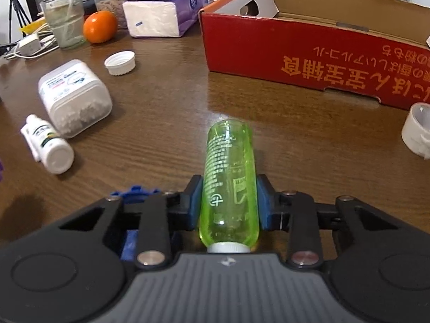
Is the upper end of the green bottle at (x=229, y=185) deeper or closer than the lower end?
deeper
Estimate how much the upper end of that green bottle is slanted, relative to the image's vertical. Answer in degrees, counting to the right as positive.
-1
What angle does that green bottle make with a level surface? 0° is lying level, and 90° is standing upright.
1 deg
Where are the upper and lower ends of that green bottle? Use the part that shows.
(x=228, y=118) and (x=230, y=251)
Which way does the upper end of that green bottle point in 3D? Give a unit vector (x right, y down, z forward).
(0.03, -0.77, 0.63)
